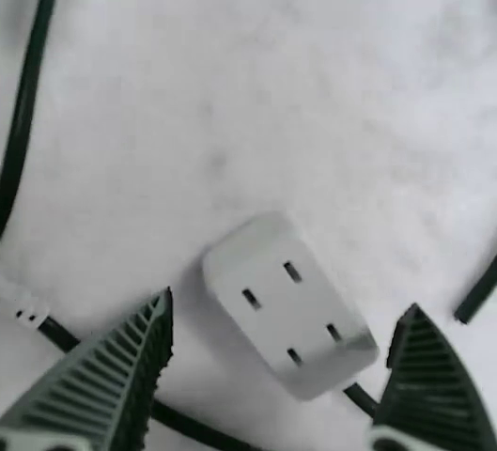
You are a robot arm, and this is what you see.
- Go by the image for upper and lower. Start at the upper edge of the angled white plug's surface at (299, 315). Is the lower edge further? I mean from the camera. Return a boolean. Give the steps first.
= Normal (right, down, forward): (0.14, 0.33, -0.93)
Result: True
